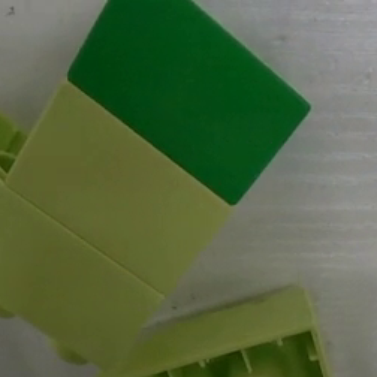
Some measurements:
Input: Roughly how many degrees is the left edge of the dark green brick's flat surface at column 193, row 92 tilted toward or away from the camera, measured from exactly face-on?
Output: 3 degrees away from the camera.
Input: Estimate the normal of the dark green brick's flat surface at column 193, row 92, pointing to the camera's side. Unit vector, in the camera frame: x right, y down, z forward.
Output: (-0.07, 0.20, -0.98)
